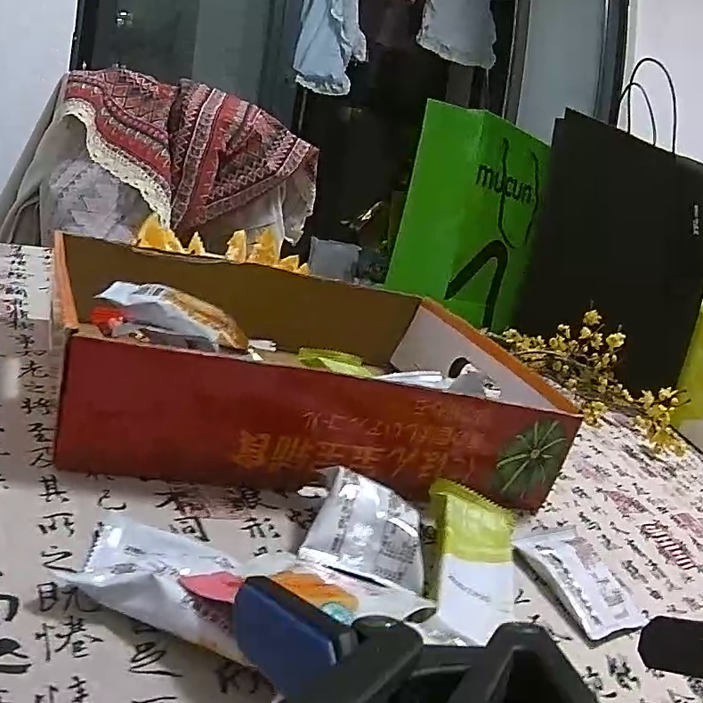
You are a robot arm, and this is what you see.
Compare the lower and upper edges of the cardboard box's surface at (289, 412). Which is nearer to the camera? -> upper
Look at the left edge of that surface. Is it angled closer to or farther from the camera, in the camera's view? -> closer
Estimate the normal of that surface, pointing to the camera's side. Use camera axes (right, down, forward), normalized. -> [0.39, 0.42, -0.82]
